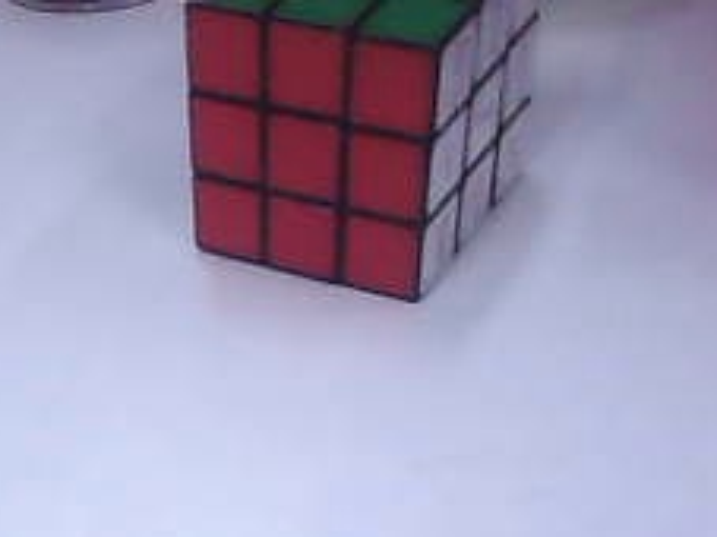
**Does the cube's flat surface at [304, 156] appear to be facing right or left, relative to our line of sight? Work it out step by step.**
Normal (right, down, forward): [-0.41, 0.49, -0.77]
Result: Left.

